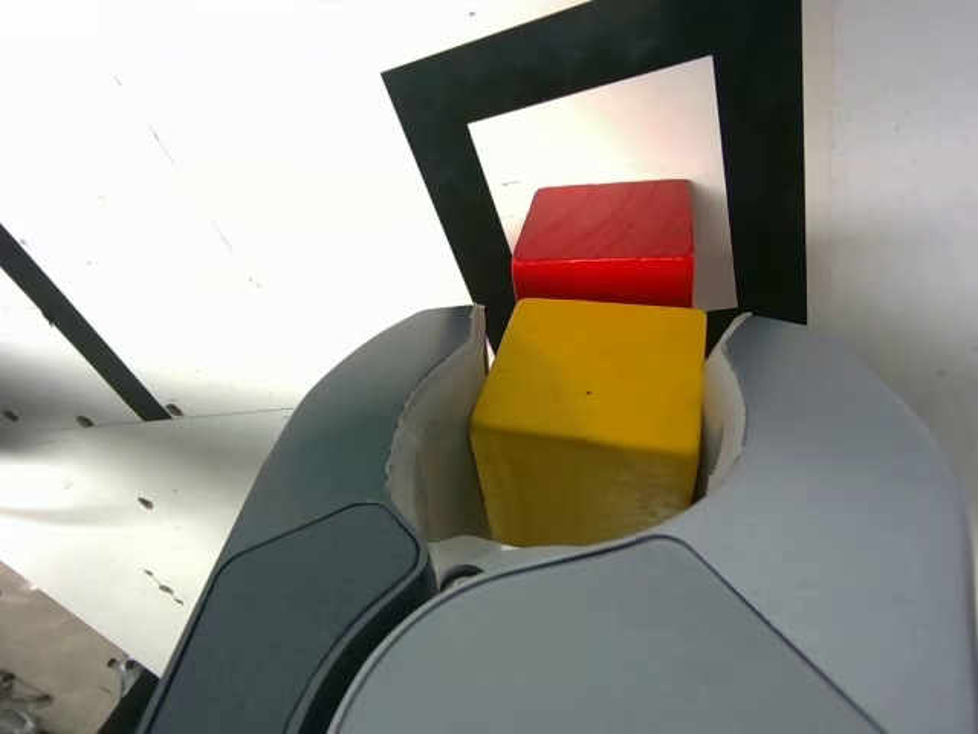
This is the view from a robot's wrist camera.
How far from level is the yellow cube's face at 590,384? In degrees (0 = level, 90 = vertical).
82 degrees.
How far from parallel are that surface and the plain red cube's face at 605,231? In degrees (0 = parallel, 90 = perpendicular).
7 degrees.
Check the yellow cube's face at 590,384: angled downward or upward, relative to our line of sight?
Upward.
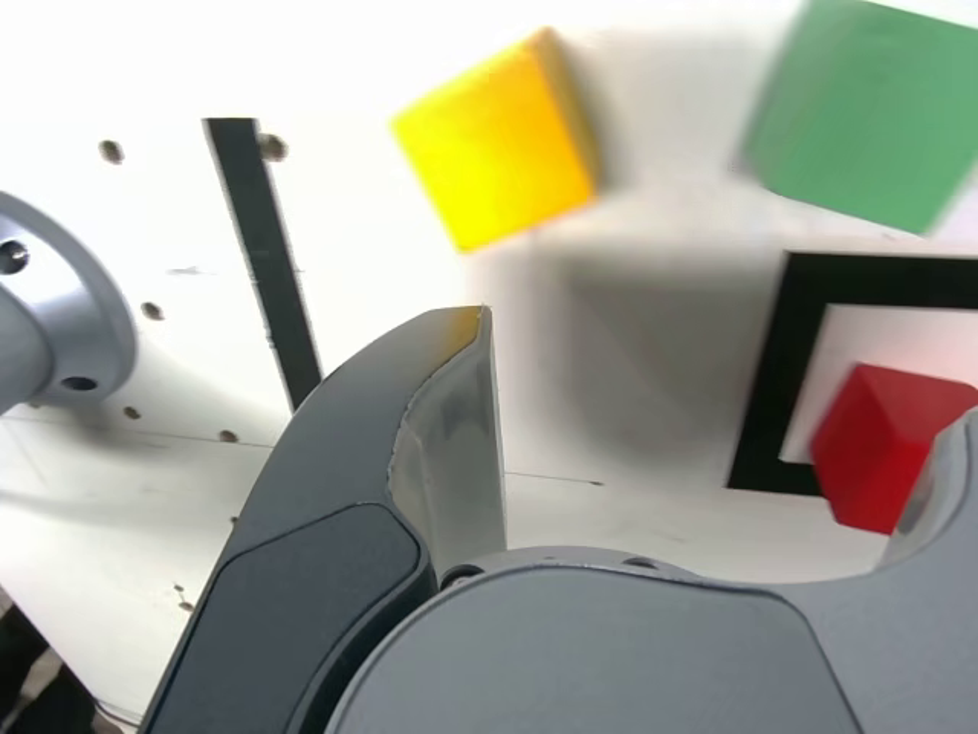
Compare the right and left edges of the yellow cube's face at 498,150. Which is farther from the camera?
The left edge.
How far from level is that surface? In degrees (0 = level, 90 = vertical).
1 degree.
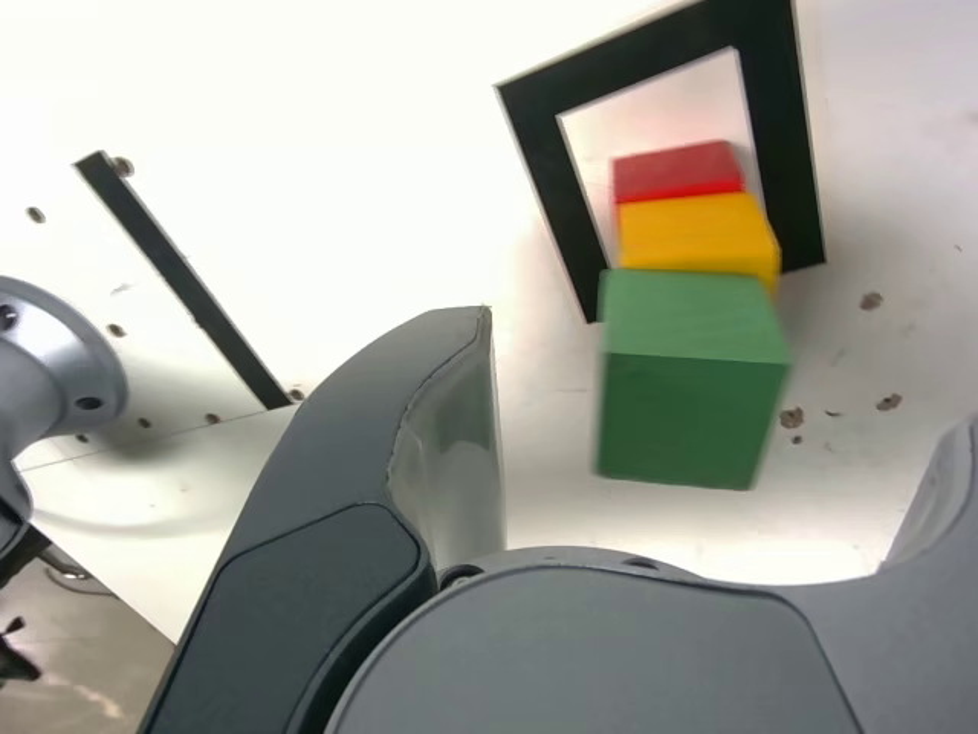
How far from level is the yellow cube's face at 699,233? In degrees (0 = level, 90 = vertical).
88 degrees.
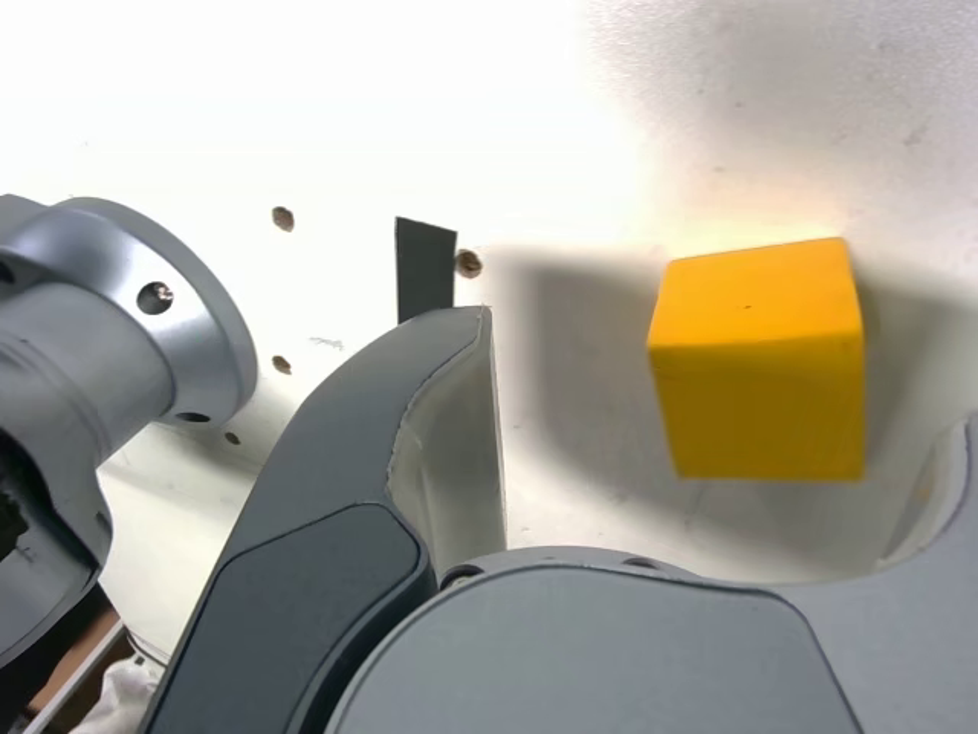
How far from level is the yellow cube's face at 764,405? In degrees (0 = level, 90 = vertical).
0 degrees.
